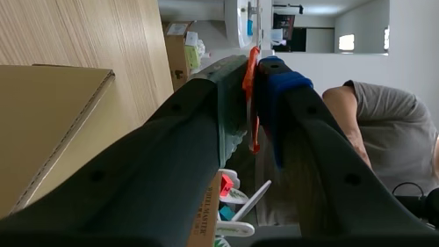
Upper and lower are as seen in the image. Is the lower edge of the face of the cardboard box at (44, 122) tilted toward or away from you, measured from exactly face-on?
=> toward
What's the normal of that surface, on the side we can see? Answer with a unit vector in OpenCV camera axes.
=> x=-0.06, y=-0.69, z=-0.72
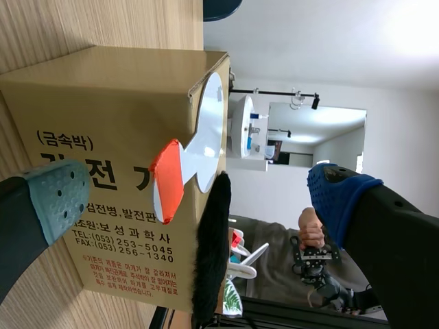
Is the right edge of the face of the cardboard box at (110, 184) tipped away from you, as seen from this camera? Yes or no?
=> no
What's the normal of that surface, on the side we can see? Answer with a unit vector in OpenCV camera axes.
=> x=-0.21, y=0.52, z=-0.83
